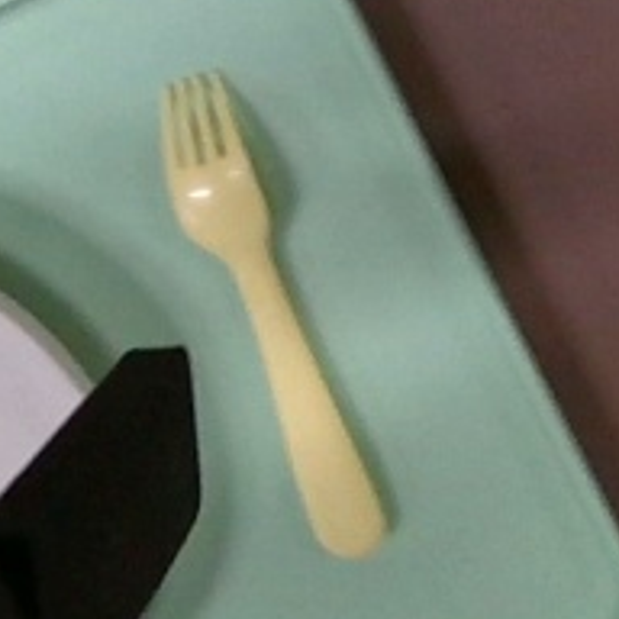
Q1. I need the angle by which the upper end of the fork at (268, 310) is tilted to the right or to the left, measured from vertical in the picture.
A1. to the left by 22°

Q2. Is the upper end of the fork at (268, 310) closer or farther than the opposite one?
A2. closer

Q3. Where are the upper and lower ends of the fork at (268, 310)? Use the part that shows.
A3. (177, 80) and (365, 554)

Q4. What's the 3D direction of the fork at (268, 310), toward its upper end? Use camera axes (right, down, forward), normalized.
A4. (-0.36, -0.84, -0.40)

